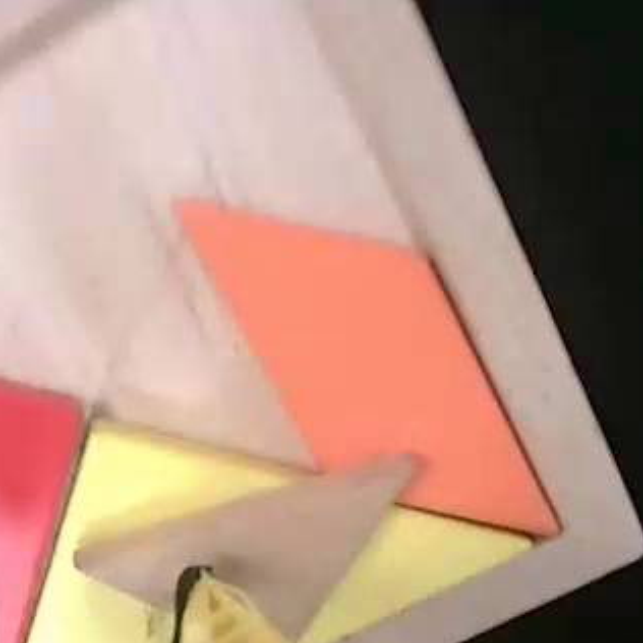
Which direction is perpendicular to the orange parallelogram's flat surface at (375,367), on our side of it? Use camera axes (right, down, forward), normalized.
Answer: [0.22, 0.17, -0.96]
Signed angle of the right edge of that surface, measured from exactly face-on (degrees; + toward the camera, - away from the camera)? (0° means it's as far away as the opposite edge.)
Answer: -16
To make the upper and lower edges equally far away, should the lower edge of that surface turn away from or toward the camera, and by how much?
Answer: turn it 13 deg toward the camera
